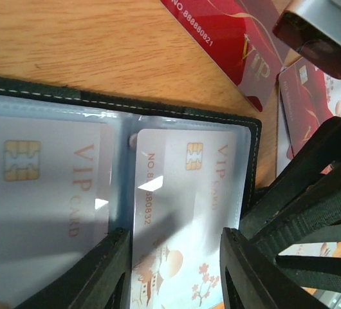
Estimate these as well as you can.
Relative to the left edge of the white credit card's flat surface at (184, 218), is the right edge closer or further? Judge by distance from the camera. further
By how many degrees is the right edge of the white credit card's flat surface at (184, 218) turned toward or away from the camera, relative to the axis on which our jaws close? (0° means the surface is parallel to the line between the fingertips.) away by 38°
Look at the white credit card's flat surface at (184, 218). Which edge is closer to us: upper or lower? upper
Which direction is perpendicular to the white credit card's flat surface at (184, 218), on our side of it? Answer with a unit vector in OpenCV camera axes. x=0.60, y=0.14, z=-0.79
